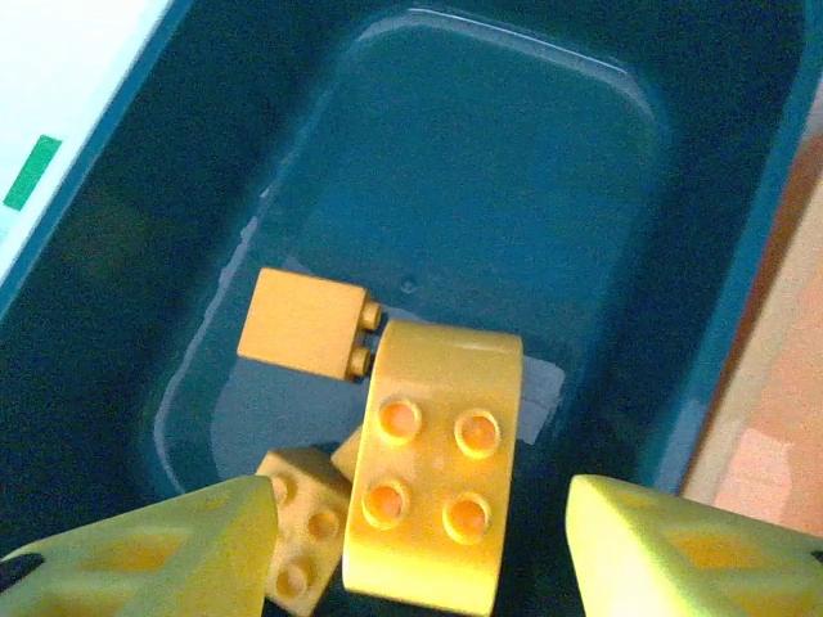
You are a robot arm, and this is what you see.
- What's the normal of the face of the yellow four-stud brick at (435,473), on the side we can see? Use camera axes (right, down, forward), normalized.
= (-0.12, -0.22, -0.97)
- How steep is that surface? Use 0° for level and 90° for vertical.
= 1°
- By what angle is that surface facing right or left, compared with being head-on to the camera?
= 4° left
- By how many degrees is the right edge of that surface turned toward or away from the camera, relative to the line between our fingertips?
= 6° toward
